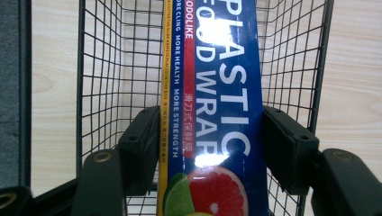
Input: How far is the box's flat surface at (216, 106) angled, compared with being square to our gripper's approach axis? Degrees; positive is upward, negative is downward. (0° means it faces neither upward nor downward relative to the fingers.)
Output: 27
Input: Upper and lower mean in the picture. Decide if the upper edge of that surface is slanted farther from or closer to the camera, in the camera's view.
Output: Farther
